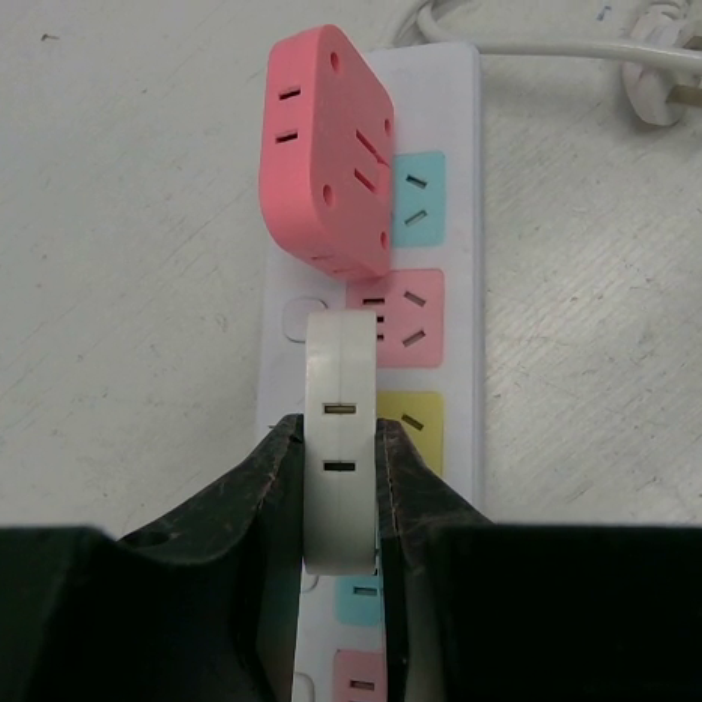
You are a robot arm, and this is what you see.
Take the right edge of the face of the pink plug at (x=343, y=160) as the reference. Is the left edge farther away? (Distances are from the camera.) no
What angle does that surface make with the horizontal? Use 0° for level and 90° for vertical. 76°
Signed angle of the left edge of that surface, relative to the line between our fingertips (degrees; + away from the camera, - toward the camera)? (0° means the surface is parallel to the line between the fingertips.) -63
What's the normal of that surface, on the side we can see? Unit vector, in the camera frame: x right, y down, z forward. [0.88, -0.01, -0.48]
